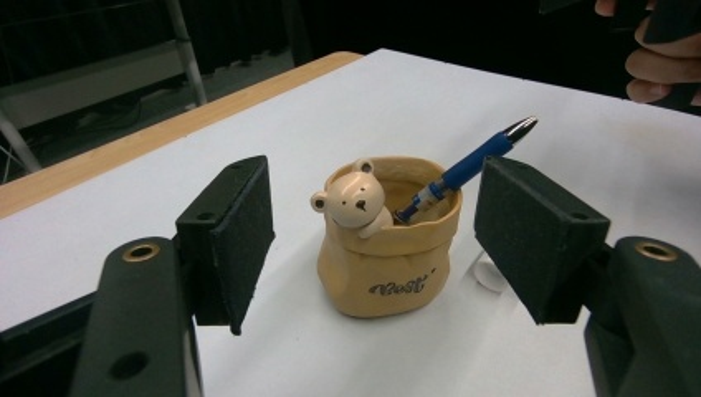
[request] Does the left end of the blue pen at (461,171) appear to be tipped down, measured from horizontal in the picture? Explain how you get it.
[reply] Ends: left (396,220); right (534,117)
Result: Yep.
